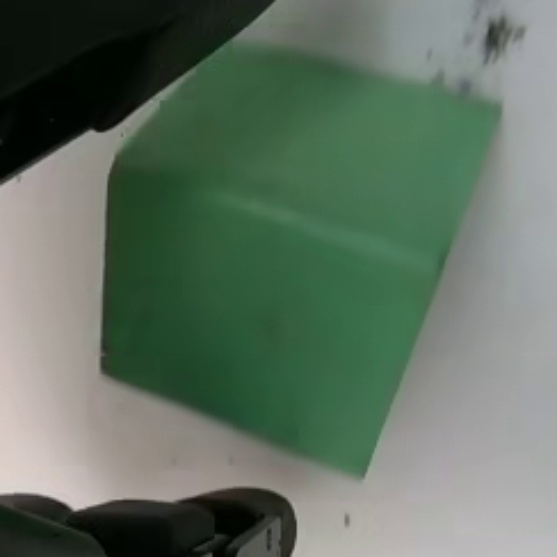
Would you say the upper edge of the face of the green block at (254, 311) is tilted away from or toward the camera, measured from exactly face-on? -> Toward
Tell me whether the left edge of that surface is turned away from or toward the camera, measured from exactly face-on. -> Away
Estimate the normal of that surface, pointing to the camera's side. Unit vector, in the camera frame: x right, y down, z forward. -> (-0.34, 0.51, -0.79)
